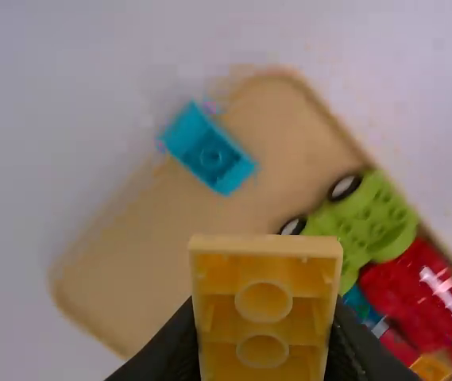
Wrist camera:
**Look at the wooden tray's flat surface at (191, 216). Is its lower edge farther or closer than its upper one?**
Farther.

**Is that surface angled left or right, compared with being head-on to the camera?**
Left.

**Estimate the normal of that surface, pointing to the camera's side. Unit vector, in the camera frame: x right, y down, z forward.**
(-0.14, 0.32, -0.94)

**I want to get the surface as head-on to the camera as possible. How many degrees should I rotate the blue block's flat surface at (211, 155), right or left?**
Turn it right by 4°.

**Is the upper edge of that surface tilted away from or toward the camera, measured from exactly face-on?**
Toward the camera.

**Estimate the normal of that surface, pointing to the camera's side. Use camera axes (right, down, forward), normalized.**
(-0.02, 0.42, -0.91)

